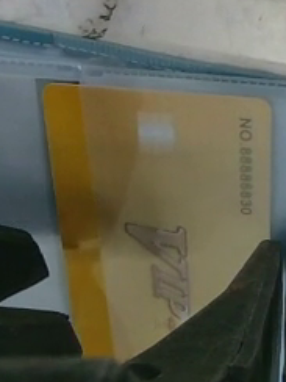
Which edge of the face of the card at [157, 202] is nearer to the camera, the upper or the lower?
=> the upper edge
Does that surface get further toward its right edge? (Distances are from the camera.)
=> no
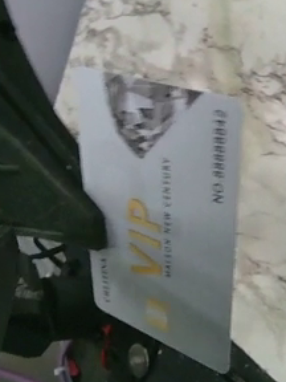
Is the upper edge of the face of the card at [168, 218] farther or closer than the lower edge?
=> closer
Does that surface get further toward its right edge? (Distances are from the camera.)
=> no
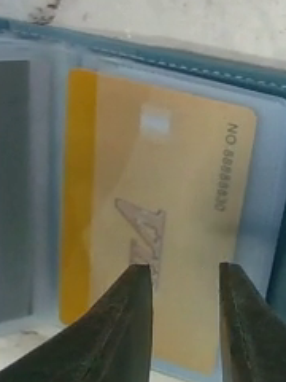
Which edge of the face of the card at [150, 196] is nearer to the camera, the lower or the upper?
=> the upper edge
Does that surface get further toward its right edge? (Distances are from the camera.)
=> no
